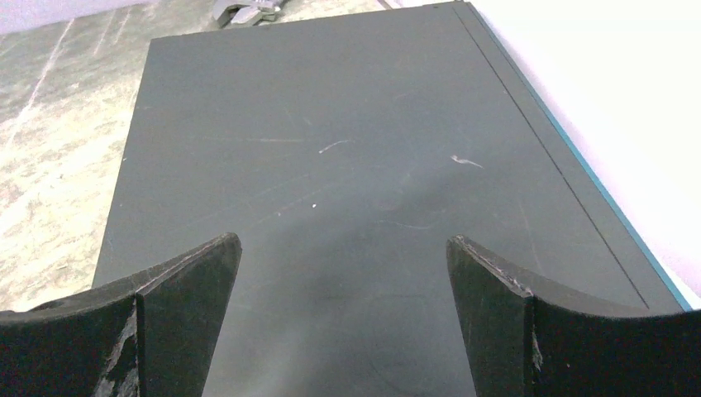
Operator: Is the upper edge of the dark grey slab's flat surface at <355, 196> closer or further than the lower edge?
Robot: further
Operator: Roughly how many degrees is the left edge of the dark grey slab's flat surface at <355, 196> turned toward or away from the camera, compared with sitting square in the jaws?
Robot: away from the camera by 1 degree
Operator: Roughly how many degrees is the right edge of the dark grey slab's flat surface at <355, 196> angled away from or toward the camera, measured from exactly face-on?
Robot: toward the camera by 1 degree
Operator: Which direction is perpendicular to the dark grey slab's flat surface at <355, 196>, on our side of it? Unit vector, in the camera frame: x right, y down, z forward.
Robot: [-0.03, -0.57, -0.82]
